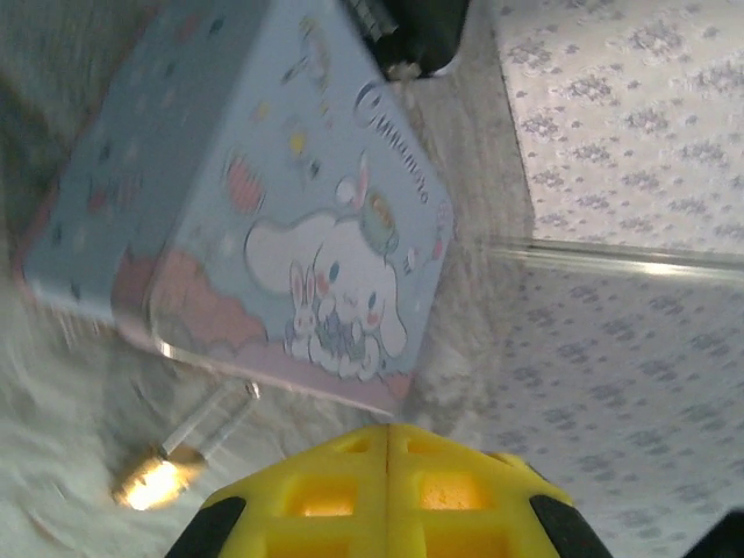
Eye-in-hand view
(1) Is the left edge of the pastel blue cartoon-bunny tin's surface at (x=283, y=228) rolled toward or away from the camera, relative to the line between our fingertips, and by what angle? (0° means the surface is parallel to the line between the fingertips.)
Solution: 61 deg toward the camera.
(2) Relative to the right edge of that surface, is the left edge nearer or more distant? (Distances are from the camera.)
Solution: Nearer.
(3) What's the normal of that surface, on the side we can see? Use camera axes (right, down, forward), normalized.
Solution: [0.86, 0.12, -0.50]
